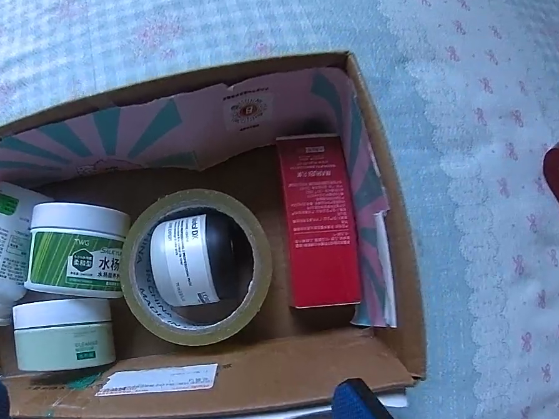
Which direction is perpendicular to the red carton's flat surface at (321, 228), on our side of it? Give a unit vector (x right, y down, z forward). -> x=0.04, y=-0.22, z=-0.98
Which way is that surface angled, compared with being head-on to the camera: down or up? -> up
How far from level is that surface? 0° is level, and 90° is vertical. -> 1°
